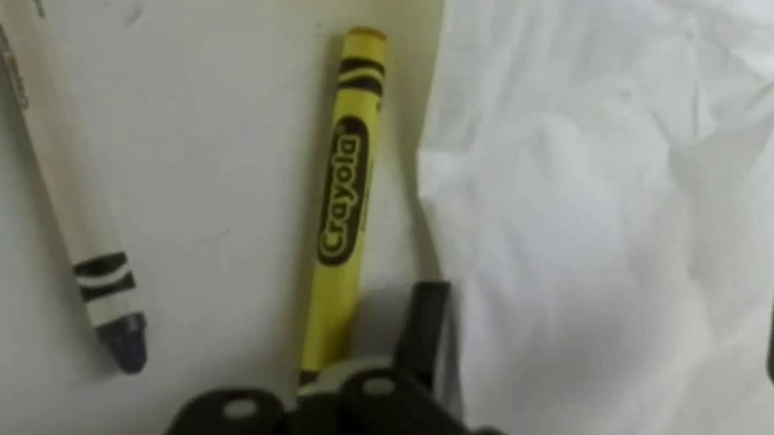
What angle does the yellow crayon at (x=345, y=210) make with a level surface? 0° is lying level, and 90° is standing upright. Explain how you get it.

Ends: lower (x=320, y=392); upper (x=370, y=29)
Axis, upper to lower (right, down, forward): [-0.12, 0.97, -0.19]
Up: [0.33, -0.16, -0.93]
Result: 1 degree

